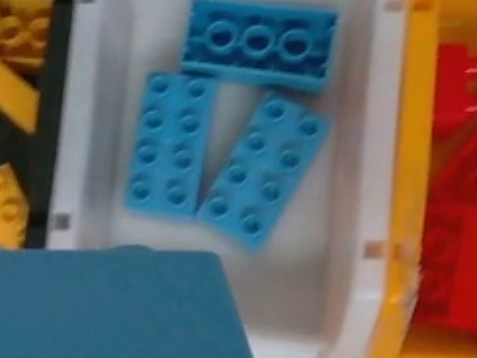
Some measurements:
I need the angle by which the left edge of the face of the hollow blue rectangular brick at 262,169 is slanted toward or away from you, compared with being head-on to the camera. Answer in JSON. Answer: {"direction": "toward", "degrees": 4}
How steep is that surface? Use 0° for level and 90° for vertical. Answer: 5 degrees
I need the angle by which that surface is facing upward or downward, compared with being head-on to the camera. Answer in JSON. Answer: {"direction": "up", "degrees": 7}
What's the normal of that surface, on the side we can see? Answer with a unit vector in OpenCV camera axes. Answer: x=0.05, y=-0.12, z=-0.99
